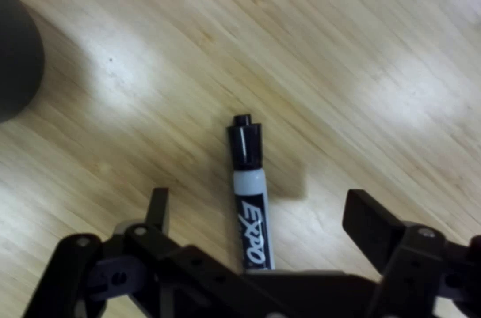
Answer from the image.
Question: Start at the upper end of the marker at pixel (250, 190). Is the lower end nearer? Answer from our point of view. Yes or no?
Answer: no

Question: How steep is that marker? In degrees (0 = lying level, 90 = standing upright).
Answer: 4°

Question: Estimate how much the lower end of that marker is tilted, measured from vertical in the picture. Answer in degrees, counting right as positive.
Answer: 4

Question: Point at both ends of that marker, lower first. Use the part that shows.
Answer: (256, 270) and (245, 114)

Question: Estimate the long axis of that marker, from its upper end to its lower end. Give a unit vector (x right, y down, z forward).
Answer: x=0.07, y=0.99, z=0.09

